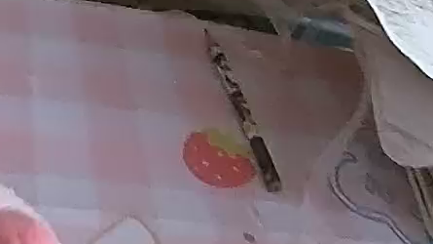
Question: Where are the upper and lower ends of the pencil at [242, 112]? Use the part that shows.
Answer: [205, 33] and [277, 192]

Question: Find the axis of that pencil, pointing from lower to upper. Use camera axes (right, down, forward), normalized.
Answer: (-0.28, -0.67, 0.69)

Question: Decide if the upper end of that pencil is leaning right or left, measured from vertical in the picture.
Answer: Left.

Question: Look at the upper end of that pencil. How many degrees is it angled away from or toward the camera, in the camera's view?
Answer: Away by 44 degrees.

